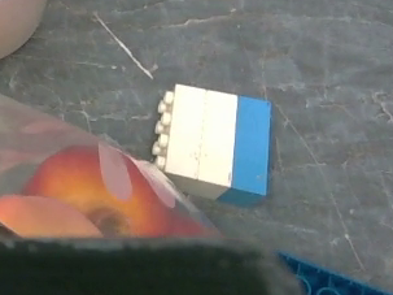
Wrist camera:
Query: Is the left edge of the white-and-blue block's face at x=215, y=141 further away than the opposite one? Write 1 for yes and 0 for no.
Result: 0
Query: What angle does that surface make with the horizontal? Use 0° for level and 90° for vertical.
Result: 1 degree
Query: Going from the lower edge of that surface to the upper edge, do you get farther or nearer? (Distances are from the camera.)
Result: farther
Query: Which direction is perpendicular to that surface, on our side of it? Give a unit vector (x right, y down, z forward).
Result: x=0.26, y=-0.34, z=-0.91
